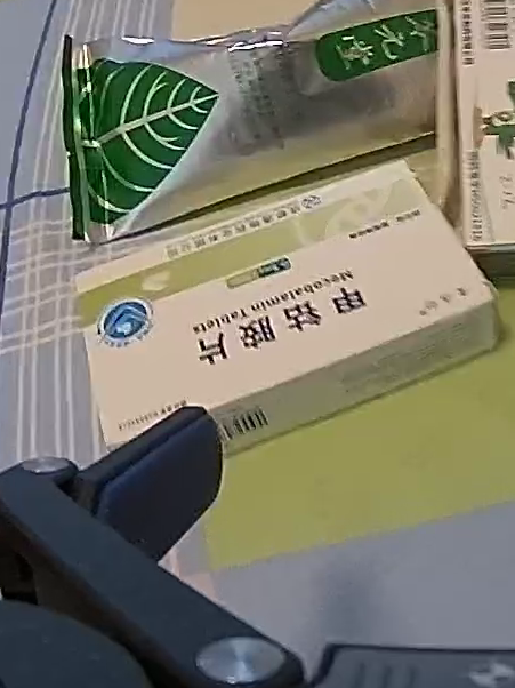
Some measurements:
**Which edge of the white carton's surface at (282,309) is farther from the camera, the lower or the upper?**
upper

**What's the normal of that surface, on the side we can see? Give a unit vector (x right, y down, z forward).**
x=-0.22, y=-0.58, z=-0.78

